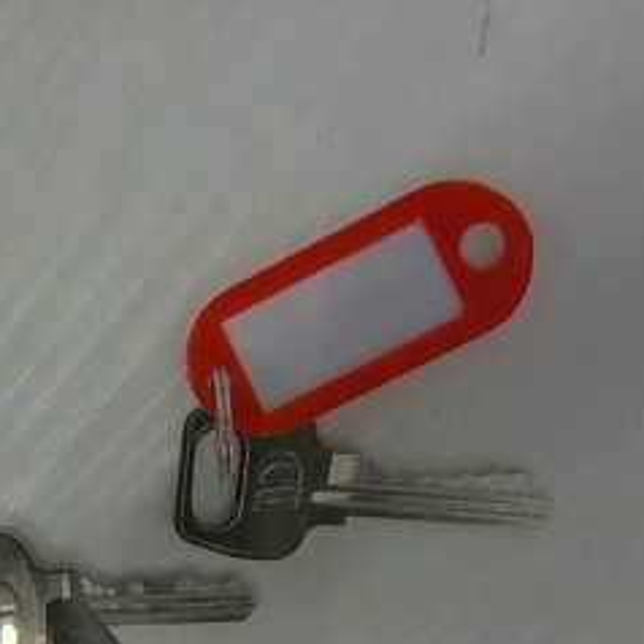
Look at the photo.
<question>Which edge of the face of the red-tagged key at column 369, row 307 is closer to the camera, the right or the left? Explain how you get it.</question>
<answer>Normal (right, down, forward): (0.14, 0.04, -0.99)
Result: the left edge</answer>
